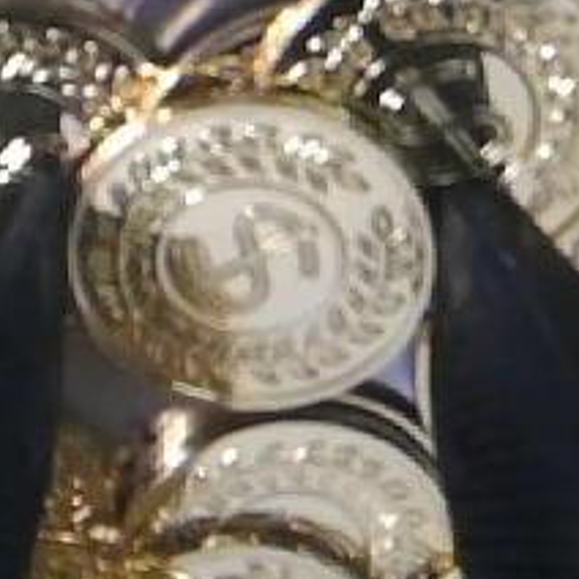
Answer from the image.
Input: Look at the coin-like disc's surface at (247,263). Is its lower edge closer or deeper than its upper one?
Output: deeper
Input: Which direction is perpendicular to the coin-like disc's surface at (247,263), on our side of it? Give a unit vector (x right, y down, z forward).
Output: (0.01, 0.50, -0.86)
